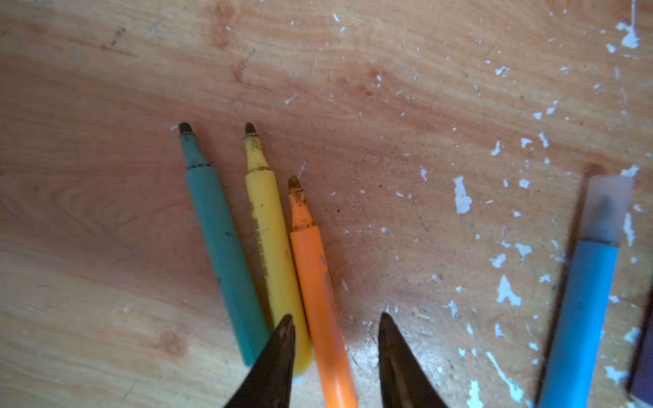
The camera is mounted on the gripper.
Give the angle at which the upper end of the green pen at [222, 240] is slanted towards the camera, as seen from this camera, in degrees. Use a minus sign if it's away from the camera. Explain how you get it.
Ends: upper [184, 122]; lower [260, 359]
Axis, lower to upper (right, down, forward): (-0.35, -0.94, 0.03)
Result: -3
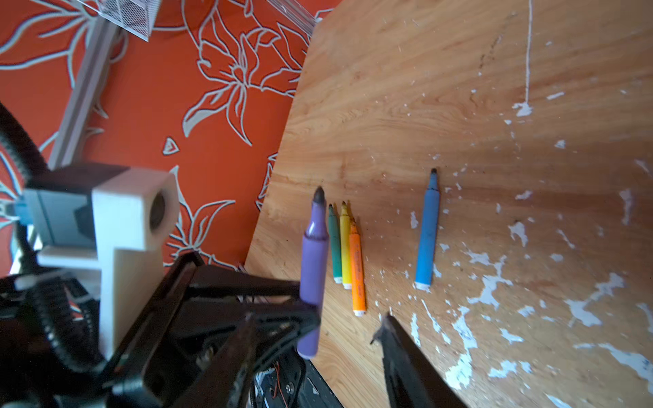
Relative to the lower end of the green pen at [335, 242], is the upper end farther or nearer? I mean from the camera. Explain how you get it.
Ends: upper [331, 204]; lower [339, 283]
Axis, lower to upper (right, down, forward): (-0.07, -0.84, 0.54)
Result: Farther
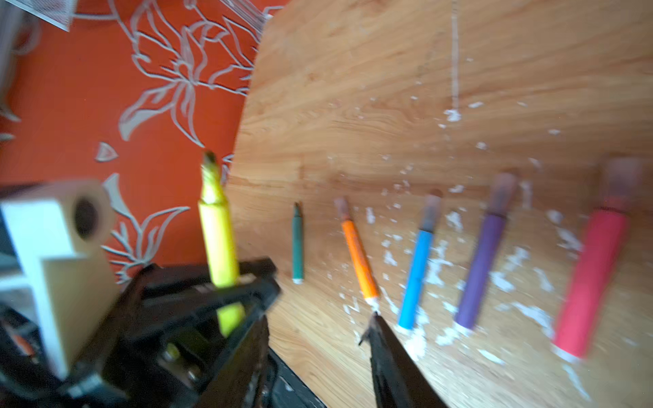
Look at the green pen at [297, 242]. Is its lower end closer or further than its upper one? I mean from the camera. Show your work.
Ends: lower [298, 284]; upper [297, 202]
Axis, upper to lower (right, down, forward): (0.06, 0.95, -0.32)
Result: Closer
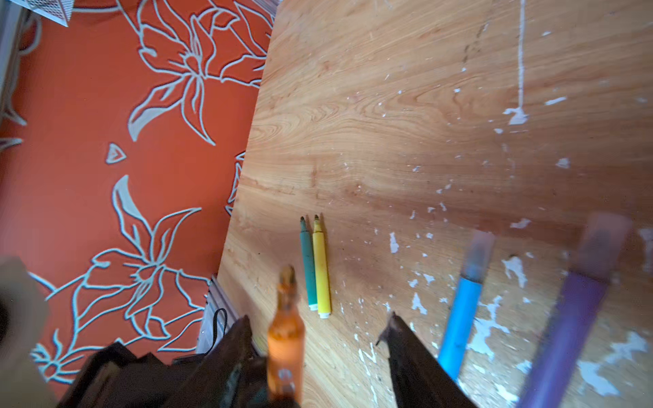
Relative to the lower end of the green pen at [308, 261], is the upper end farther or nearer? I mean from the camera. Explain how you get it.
Ends: upper [303, 216]; lower [313, 310]
Axis, lower to upper (right, down, forward): (-0.15, -0.88, 0.46)
Result: Farther
